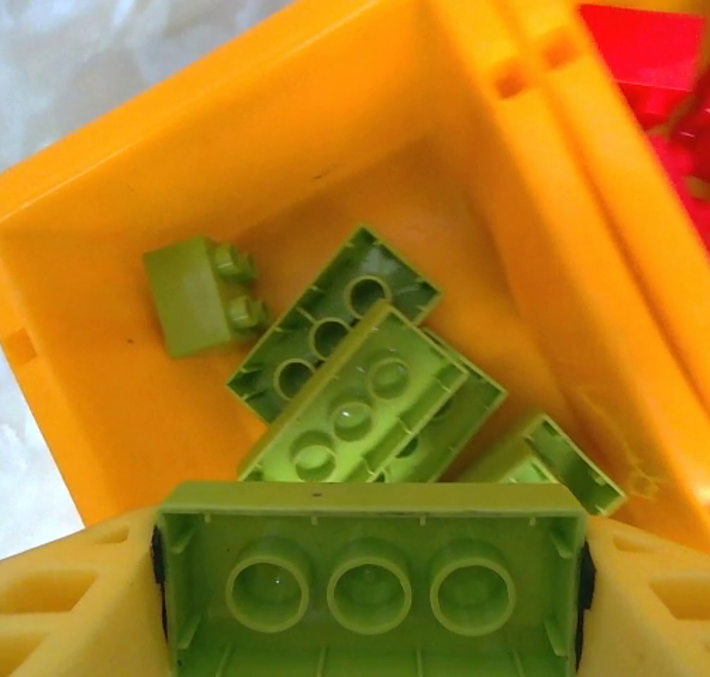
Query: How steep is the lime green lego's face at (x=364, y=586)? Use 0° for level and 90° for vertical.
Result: 8 degrees
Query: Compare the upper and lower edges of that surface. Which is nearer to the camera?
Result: upper
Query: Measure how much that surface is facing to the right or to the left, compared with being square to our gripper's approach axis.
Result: left by 2 degrees
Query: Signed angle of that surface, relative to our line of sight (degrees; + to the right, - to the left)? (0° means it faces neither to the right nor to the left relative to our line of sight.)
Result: -3
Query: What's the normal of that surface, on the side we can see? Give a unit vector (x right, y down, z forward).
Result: [-0.06, 0.08, -1.00]
